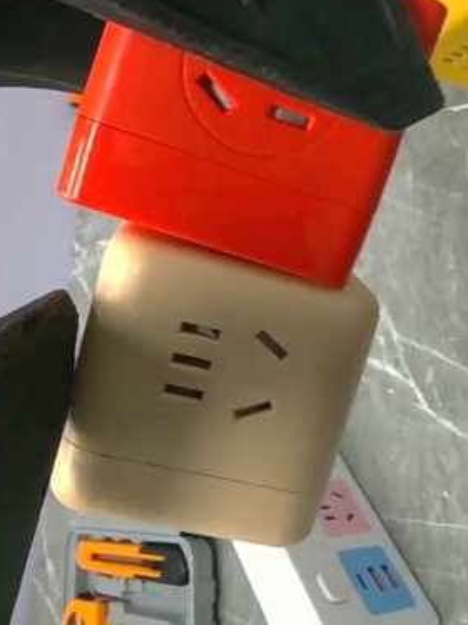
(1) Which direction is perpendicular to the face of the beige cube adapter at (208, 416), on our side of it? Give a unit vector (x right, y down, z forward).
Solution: (0.02, 0.28, -0.96)
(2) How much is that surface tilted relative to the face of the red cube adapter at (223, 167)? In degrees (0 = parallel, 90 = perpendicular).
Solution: 1 deg
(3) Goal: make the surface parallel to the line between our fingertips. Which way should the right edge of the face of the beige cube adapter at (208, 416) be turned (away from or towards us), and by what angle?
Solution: turn it towards us by 7 deg
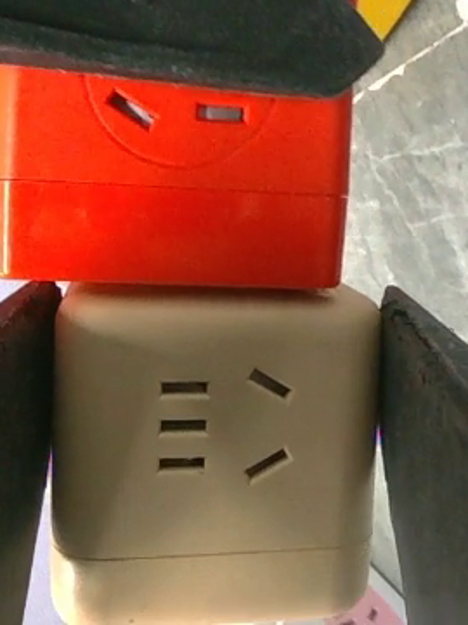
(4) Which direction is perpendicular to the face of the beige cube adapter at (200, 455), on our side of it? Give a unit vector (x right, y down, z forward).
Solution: (0.10, 0.13, -0.99)
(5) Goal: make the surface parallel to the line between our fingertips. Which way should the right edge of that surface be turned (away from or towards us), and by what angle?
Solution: turn it towards us by 8 deg
